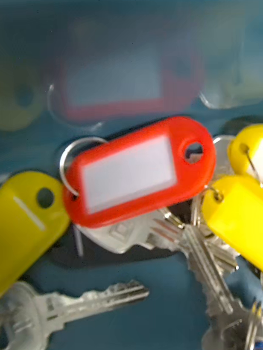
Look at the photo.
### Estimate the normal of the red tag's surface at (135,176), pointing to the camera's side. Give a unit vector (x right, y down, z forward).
x=-0.47, y=-0.06, z=-0.88

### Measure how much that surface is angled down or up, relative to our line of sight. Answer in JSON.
{"direction": "up", "degrees": 3}

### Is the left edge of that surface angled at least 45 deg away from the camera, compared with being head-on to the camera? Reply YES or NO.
NO

